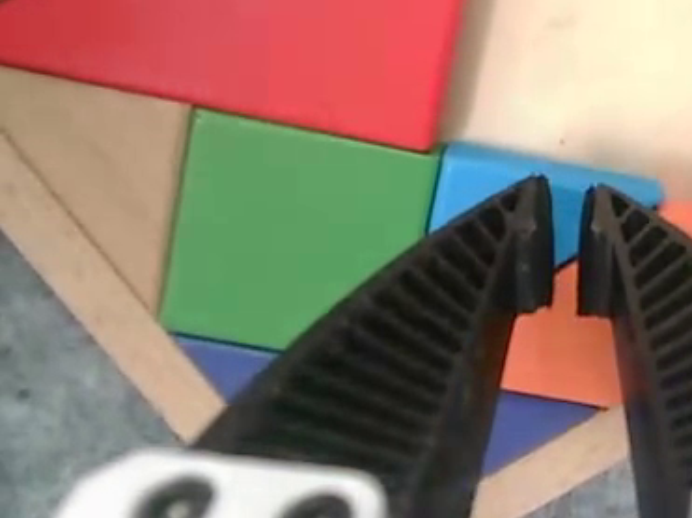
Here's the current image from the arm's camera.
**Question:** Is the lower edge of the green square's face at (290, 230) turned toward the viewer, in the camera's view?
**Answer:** Nope.

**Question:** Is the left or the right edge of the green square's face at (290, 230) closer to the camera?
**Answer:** The right edge.

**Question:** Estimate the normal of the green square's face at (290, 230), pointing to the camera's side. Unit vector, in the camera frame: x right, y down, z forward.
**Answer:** (-0.21, 0.39, -0.90)

